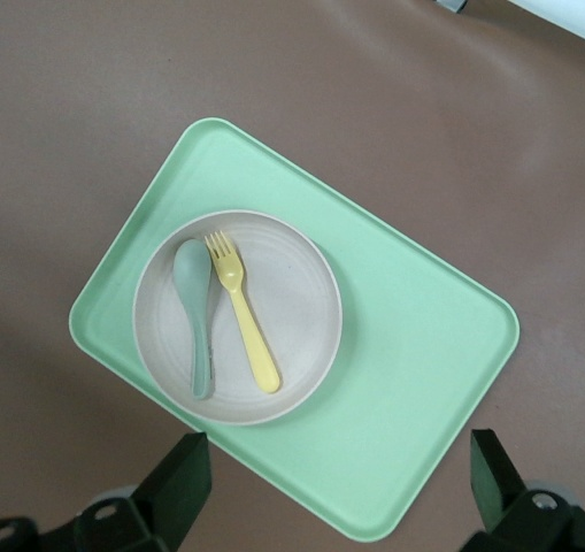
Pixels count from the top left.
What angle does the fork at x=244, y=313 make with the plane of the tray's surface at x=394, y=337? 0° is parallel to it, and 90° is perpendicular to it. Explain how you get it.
Ends: upper x=217, y=232; lower x=271, y=393
Axis, lower to upper (right, down, forward): (-0.31, -0.95, 0.09)
Other normal: (-0.22, -0.03, -0.97)
Result: 1°.
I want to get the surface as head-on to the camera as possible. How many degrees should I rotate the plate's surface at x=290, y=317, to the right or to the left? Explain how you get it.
Normal (right, down, forward): (-0.18, -0.01, -0.98)
Result: Turn it 11° right.
